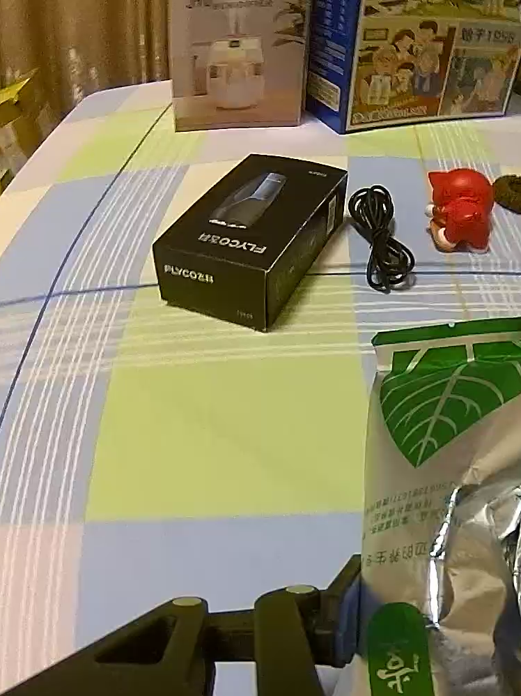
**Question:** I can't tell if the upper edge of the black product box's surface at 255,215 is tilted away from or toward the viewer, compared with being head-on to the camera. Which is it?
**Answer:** Away from the viewer.

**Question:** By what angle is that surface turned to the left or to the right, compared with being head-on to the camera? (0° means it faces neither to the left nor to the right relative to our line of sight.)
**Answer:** To the left by 4 degrees.

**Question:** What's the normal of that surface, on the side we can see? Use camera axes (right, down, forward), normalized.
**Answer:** [-0.07, -0.67, -0.74]

